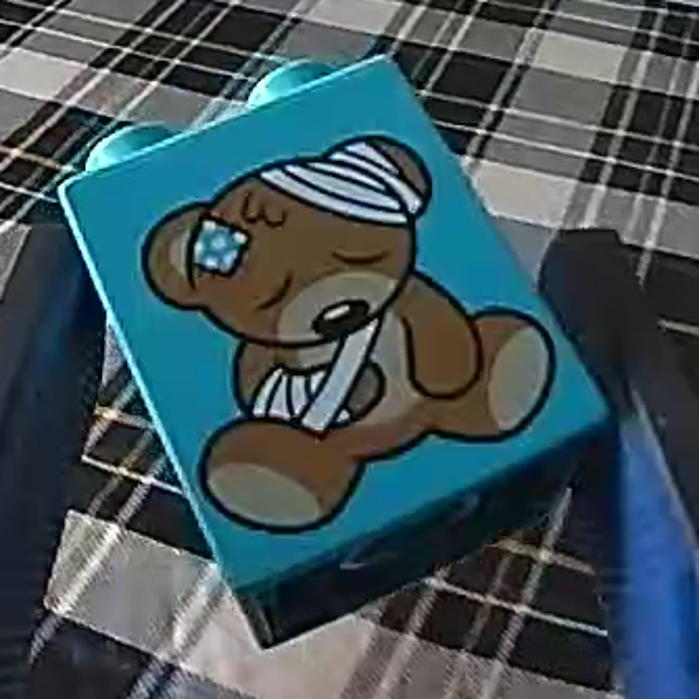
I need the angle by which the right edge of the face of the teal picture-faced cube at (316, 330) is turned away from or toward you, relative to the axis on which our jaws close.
Away by 2 deg
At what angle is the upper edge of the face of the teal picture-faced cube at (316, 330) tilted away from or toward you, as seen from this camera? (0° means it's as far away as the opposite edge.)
Away by 22 deg
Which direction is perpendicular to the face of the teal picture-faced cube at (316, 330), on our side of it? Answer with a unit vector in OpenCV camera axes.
(0.06, -0.37, -0.93)
